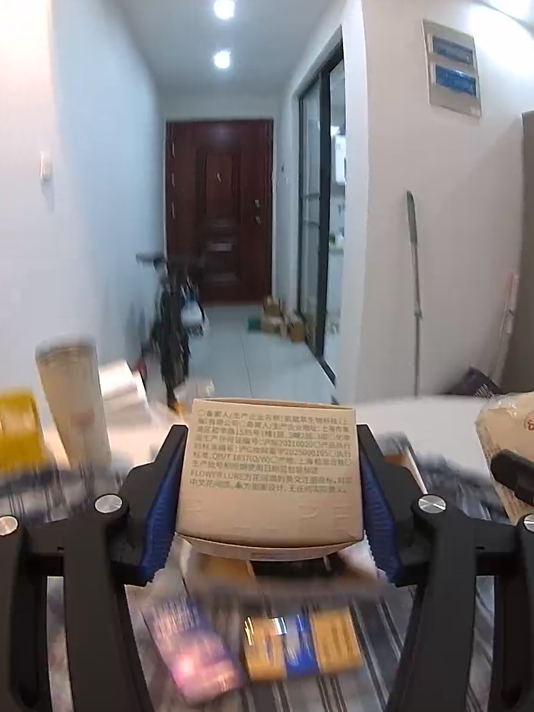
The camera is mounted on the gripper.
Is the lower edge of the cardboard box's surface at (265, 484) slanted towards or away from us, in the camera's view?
Towards us.
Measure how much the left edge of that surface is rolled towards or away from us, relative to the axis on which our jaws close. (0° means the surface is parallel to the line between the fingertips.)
Towards us by 4 degrees.
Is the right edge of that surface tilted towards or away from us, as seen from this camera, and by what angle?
Away from us by 5 degrees.
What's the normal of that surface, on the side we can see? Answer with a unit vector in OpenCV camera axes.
x=0.08, y=-0.56, z=-0.82
